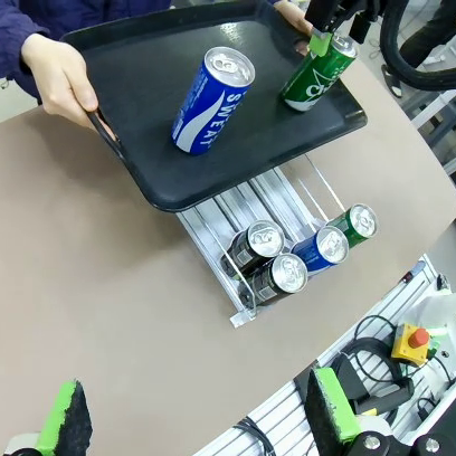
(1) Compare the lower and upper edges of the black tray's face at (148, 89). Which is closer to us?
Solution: The lower edge.
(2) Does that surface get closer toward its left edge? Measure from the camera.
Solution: Yes.
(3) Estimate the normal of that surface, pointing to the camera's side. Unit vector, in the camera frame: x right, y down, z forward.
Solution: [0.35, -0.35, -0.87]
